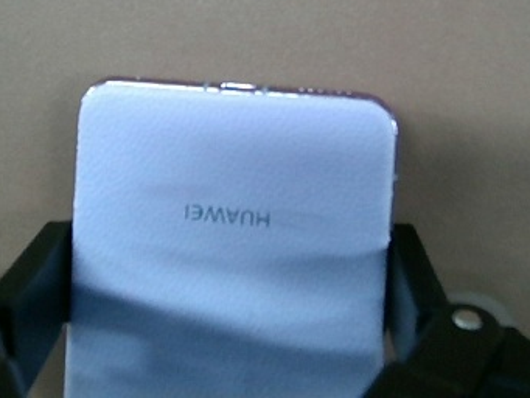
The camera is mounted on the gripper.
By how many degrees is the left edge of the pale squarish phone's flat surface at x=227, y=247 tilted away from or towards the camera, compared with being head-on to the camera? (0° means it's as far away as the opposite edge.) Away by 7°.
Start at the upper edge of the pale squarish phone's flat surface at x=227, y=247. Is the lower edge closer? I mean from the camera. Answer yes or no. No.
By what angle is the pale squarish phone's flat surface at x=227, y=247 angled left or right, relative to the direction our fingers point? Left by 3°.
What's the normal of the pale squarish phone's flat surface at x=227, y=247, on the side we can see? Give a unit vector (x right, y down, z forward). [-0.05, 0.26, -0.96]
